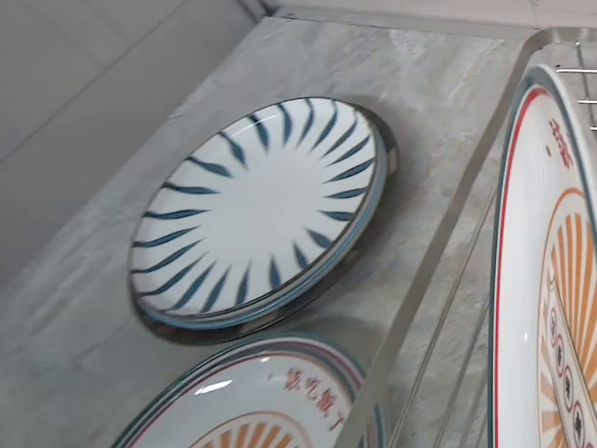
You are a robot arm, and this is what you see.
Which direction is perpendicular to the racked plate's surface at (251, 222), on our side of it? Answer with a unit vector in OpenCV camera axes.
[-0.55, -0.52, -0.66]
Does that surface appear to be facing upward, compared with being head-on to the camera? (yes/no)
Yes.
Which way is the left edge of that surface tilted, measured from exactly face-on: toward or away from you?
Away from me.
